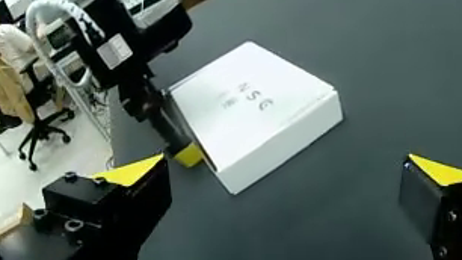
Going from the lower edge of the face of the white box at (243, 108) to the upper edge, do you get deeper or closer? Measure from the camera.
Deeper
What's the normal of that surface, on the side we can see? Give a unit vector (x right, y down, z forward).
(-0.40, -0.67, -0.62)
